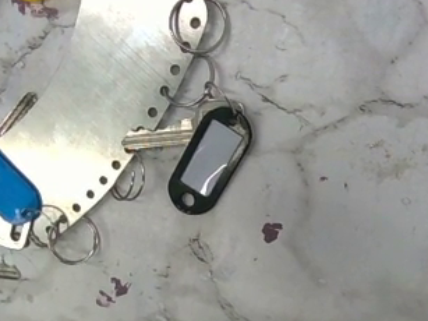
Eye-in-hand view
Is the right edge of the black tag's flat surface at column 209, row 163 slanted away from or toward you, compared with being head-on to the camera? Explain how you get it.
Normal (right, down, forward): [-0.28, 0.15, -0.95]
Result: Toward
